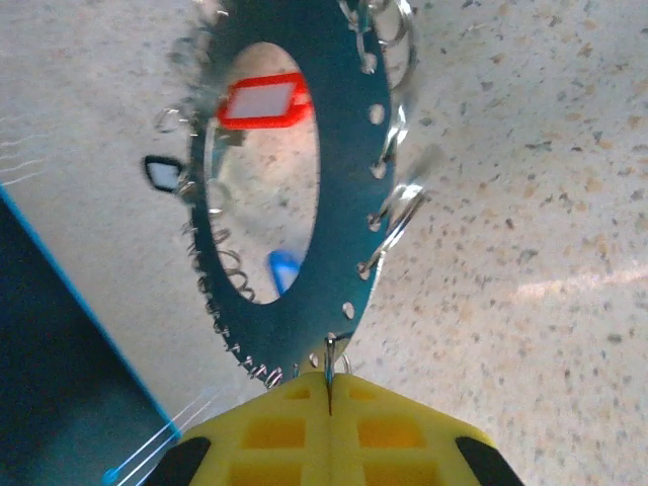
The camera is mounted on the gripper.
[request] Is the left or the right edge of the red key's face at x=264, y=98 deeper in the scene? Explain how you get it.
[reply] Normal (right, down, forward): (-0.61, -0.25, -0.75)
Result: left
